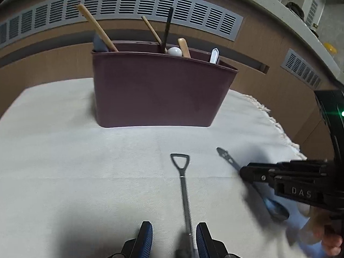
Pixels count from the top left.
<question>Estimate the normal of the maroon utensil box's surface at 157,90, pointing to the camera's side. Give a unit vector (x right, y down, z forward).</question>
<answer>(0.25, 0.63, -0.73)</answer>
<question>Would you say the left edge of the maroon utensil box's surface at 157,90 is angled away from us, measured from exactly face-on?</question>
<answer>No</answer>
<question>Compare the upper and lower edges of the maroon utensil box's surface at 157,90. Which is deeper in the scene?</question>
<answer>Lower</answer>
